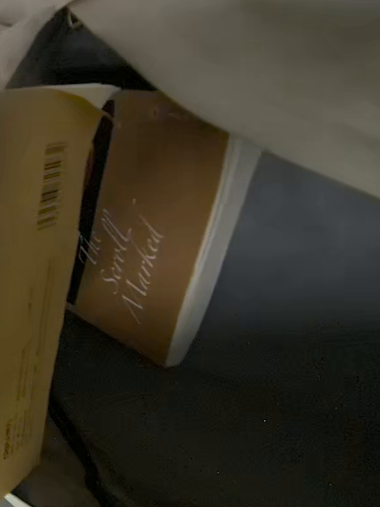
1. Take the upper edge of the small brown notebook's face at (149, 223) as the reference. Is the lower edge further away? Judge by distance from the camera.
Yes.
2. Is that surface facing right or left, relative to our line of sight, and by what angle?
27° left.
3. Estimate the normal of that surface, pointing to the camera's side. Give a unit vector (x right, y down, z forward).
(-0.41, 0.17, -0.90)
